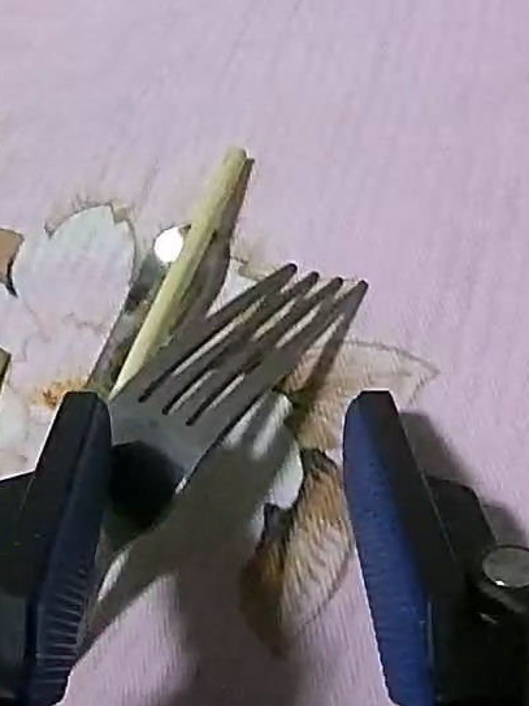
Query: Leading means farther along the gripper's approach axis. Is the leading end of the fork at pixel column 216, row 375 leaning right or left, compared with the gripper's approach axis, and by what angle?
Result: 41 degrees right
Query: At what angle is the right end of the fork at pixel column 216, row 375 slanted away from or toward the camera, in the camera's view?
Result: 30 degrees away from the camera
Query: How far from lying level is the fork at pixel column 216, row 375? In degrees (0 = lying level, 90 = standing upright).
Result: 24 degrees
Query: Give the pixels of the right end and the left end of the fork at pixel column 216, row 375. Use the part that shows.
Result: column 334, row 255 and column 96, row 492
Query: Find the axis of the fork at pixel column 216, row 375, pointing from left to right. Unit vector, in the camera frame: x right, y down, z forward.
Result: x=0.58, y=-0.61, z=0.54
